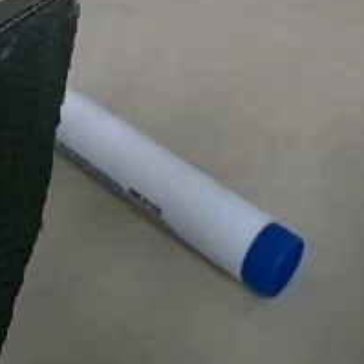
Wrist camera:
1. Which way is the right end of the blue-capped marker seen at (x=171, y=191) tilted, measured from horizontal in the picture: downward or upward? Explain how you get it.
Ends: right (x=293, y=276); left (x=54, y=109)
Result: down
